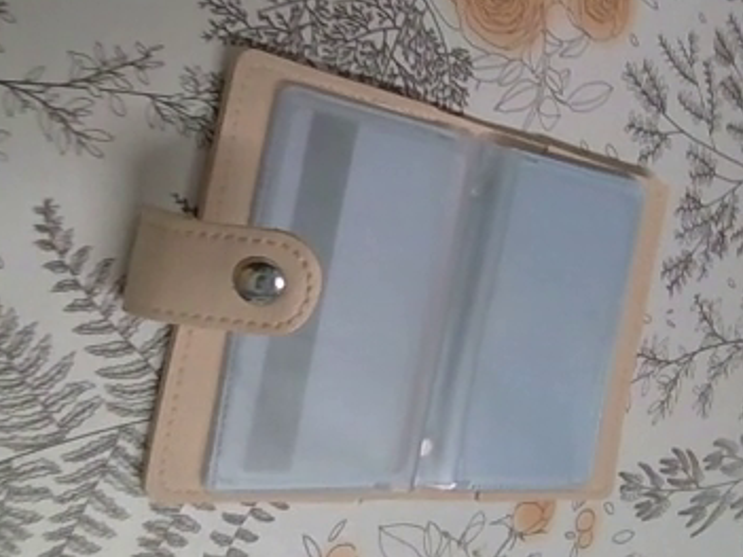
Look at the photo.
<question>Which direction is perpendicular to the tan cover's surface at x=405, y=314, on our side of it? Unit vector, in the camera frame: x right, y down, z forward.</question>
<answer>x=0.53, y=0.18, z=-0.83</answer>
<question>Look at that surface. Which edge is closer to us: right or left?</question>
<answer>The left edge</answer>
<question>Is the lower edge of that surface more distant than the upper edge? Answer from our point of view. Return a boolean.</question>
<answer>True</answer>
